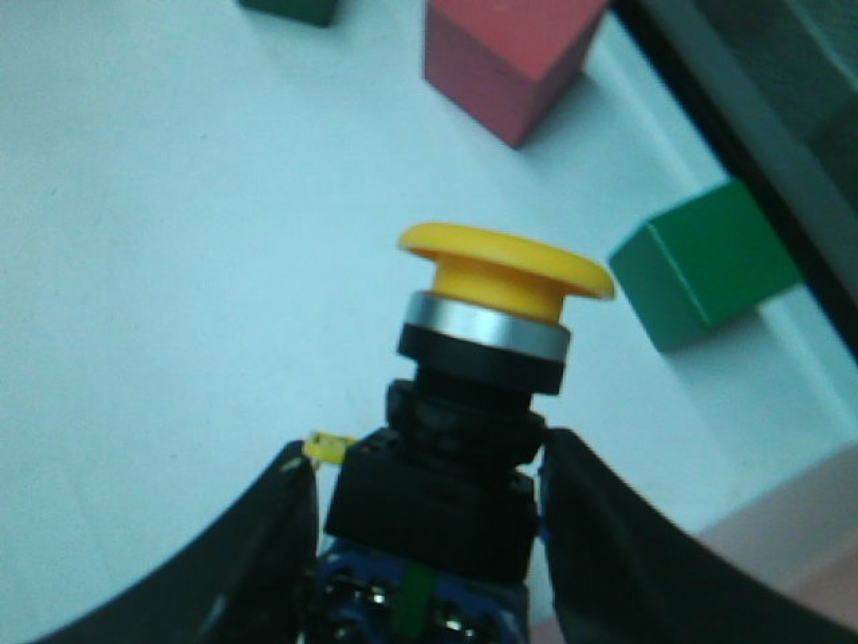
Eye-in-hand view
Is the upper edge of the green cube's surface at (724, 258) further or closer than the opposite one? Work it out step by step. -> Normal (right, down, forward): (0.03, -0.22, -0.97)
Result: further
